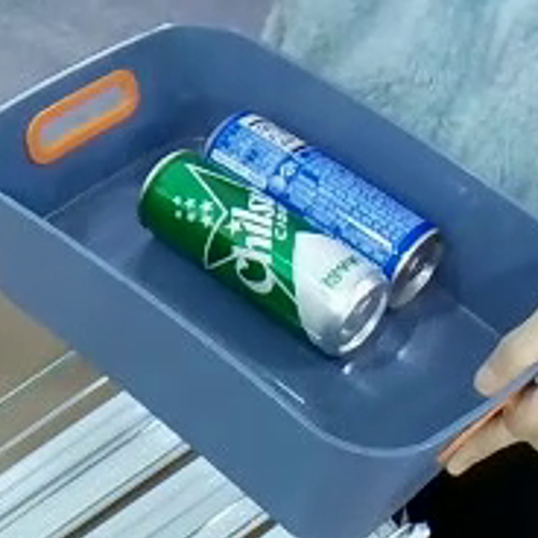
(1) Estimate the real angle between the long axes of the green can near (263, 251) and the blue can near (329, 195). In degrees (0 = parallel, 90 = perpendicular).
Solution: 0°
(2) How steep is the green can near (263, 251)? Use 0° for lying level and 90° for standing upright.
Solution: 1°
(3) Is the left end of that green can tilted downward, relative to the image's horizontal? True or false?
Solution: false
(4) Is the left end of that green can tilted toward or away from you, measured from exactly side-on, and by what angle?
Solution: 24° away from me
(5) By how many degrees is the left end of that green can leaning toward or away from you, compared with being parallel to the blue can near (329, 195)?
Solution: 0°
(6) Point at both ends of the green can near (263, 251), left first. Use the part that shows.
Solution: (149, 176) and (374, 332)
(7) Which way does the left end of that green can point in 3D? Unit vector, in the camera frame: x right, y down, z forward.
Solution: x=-0.75, y=-0.53, z=0.39
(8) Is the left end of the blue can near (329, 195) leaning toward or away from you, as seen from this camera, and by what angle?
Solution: 23° away from me
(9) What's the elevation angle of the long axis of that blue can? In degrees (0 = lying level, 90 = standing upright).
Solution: 1°
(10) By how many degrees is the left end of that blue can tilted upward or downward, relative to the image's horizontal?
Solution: 33° upward
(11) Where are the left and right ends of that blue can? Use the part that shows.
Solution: (218, 125) and (437, 269)
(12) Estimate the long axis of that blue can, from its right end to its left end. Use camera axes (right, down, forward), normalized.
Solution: x=-0.75, y=-0.54, z=0.39
